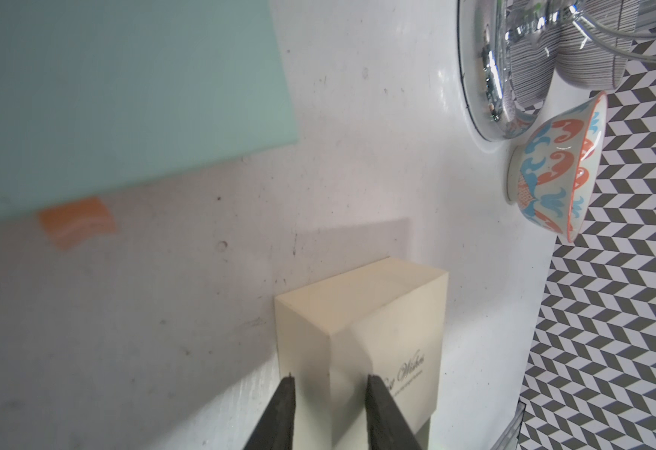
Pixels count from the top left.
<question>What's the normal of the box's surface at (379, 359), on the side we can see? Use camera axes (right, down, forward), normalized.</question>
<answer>(0.66, 0.12, -0.74)</answer>
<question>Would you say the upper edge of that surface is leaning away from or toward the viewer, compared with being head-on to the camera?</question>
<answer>toward the viewer</answer>
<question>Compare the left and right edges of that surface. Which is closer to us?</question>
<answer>the left edge</answer>
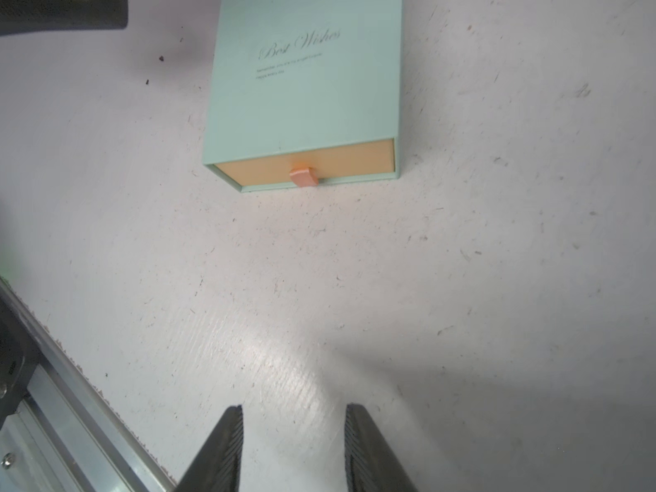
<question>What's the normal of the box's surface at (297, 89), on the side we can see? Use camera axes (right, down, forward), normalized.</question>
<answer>(-0.19, -0.22, -0.96)</answer>
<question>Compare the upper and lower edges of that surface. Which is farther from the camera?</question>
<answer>the upper edge</answer>
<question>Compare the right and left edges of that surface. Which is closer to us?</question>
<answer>the right edge</answer>
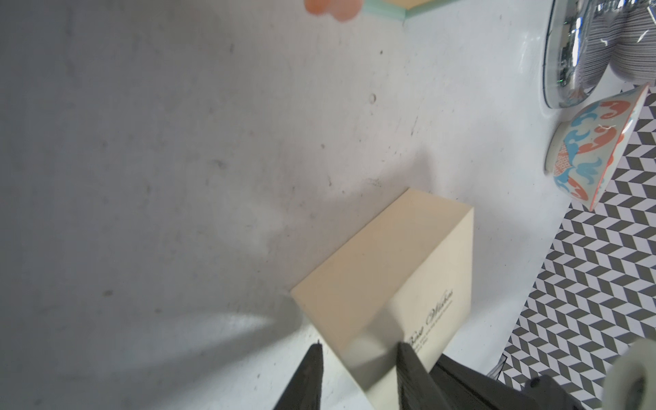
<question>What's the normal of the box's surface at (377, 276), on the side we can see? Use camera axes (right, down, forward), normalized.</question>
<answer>(-0.27, -0.73, -0.62)</answer>
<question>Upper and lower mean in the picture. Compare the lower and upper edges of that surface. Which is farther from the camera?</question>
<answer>the upper edge</answer>
